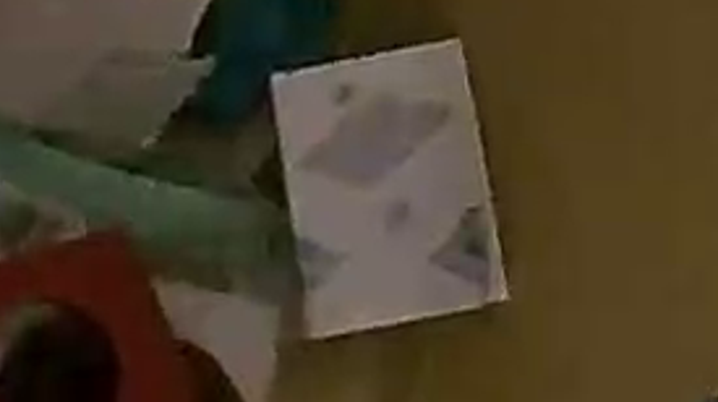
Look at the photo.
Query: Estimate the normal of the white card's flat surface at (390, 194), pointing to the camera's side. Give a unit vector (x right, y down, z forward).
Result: [0.03, 0.07, -1.00]
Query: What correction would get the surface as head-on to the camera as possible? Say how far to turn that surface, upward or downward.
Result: Turn it 4° up.
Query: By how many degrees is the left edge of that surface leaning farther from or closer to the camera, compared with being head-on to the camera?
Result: 3° closer.
